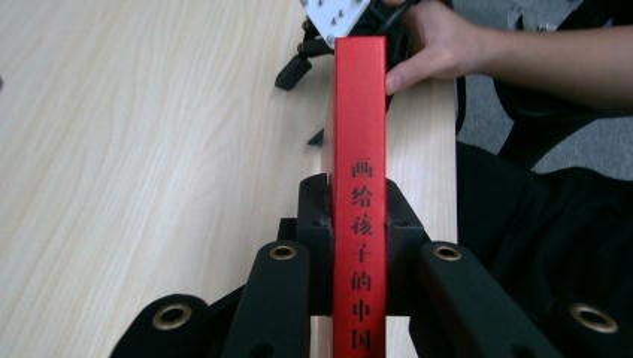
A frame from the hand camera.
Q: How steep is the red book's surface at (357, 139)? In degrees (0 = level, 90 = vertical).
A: 18 degrees
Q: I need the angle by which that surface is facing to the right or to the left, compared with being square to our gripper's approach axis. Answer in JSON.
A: {"direction": "none", "degrees": 0}
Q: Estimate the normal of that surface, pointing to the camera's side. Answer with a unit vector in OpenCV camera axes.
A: x=0.00, y=-0.08, z=-1.00
